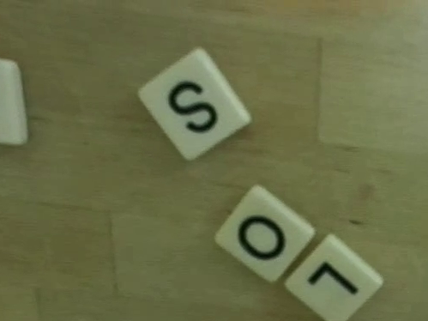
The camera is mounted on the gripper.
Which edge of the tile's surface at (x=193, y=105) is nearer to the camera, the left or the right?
right
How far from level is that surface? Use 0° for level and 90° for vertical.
1 degree
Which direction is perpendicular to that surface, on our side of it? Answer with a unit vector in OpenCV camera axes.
x=-0.30, y=0.17, z=-0.94
